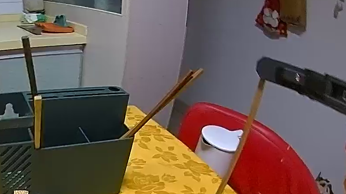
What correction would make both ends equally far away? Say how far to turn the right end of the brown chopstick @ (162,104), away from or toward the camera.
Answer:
turn it away from the camera by 6 degrees
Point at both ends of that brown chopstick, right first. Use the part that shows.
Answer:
(200,66) and (121,141)
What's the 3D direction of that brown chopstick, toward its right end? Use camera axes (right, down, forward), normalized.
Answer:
(0.74, -0.67, -0.05)
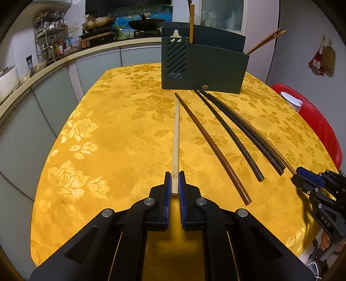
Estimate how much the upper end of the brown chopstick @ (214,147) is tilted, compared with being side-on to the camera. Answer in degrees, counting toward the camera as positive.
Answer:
-38
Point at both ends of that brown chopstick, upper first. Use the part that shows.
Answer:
(174,93) and (249,204)
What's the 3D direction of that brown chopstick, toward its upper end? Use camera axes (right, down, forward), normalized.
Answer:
(-0.32, -0.69, 0.65)
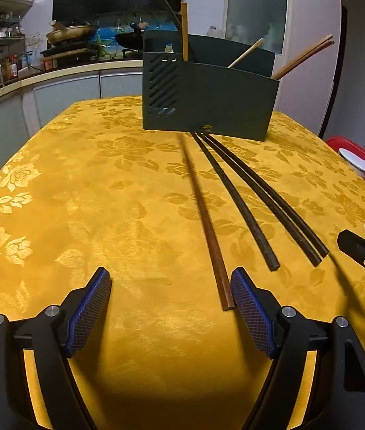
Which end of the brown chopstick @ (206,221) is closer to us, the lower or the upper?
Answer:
the lower end
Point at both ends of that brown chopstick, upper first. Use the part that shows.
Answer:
(179,134) and (229,310)
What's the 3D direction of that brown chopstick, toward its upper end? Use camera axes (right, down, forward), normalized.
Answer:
(-0.13, -0.70, 0.71)
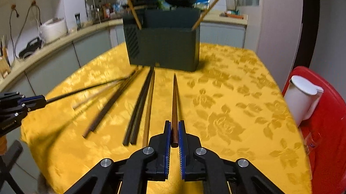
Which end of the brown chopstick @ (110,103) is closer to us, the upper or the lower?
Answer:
the lower end
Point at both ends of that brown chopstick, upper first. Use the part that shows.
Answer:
(138,68) and (85,138)
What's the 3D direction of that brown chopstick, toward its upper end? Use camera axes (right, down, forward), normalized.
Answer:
(0.17, -0.60, 0.78)
